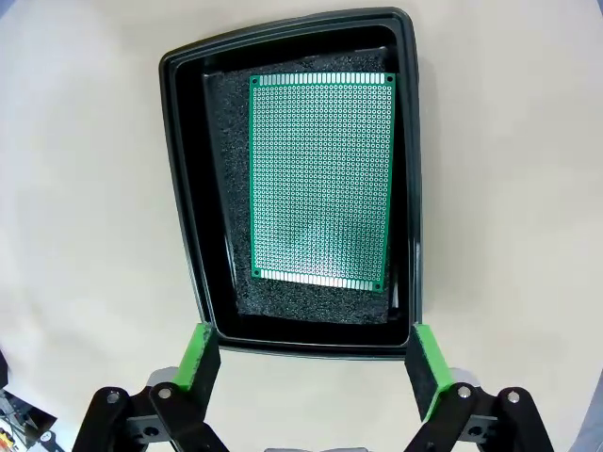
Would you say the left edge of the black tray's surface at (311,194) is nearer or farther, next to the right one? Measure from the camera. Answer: farther
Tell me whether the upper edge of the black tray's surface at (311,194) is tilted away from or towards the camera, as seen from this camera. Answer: towards
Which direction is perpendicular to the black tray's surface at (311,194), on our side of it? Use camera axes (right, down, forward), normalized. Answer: (-0.26, 0.25, -0.93)
